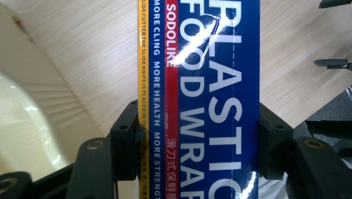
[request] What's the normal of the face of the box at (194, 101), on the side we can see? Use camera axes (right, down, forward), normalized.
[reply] [0.05, 0.01, -1.00]
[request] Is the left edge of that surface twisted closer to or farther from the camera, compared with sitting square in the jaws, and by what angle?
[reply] Closer to the camera by 3°.
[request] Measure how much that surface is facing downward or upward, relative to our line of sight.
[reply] Downward by 1°.
